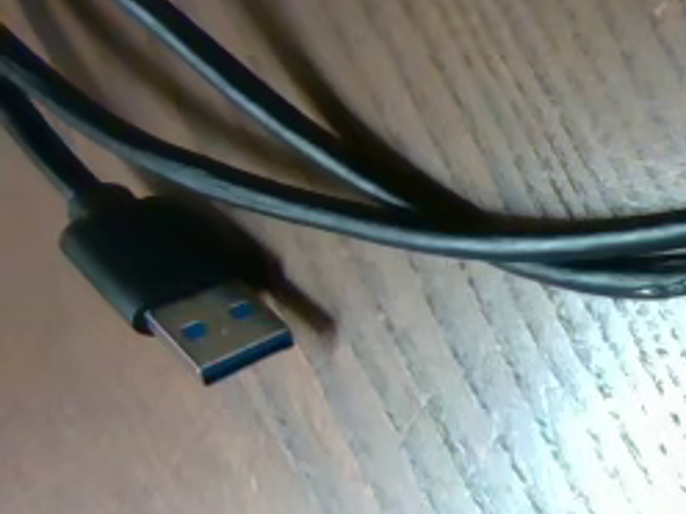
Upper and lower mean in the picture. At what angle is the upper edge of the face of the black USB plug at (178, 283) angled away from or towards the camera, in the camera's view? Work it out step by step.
Normal (right, down, forward): x=-0.09, y=-0.53, z=-0.85
Result: 31 degrees away from the camera
